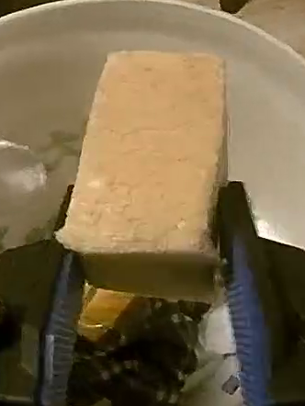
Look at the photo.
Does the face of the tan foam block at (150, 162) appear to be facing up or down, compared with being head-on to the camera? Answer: up
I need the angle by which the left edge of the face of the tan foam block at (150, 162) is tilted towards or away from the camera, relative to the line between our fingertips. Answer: 5 degrees away
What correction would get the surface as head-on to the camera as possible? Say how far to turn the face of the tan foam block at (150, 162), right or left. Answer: turn it 6 degrees right
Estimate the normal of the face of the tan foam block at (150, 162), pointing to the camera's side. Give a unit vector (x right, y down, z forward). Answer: x=-0.08, y=-0.51, z=-0.85
